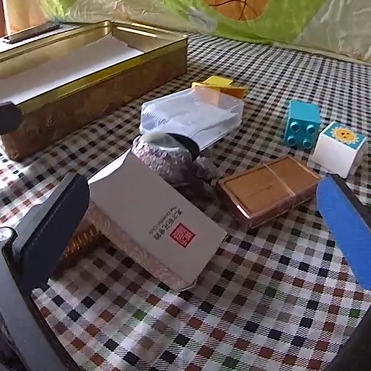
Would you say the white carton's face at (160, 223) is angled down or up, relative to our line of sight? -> up
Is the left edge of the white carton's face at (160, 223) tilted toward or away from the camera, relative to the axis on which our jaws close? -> toward
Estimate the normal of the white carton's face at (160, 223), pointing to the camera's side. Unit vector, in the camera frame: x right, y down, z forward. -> [0.36, -0.43, -0.83]
